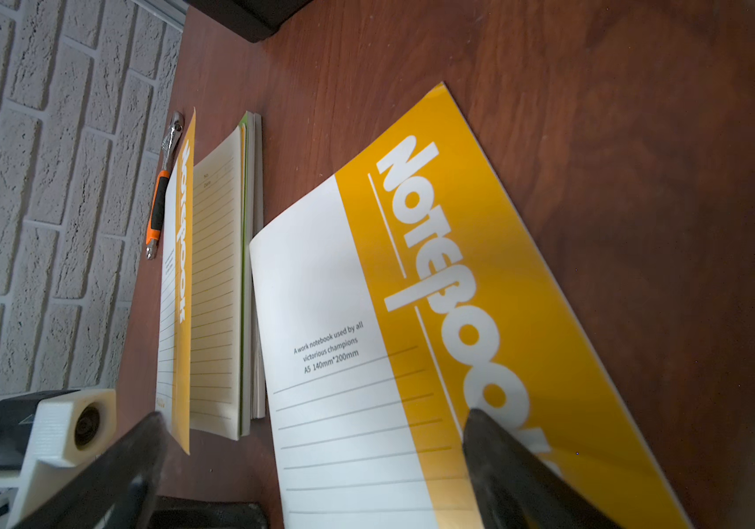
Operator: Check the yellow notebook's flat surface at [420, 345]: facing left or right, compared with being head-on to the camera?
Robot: left
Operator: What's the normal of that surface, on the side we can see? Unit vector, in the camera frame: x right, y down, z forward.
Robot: [-0.58, -0.15, -0.80]
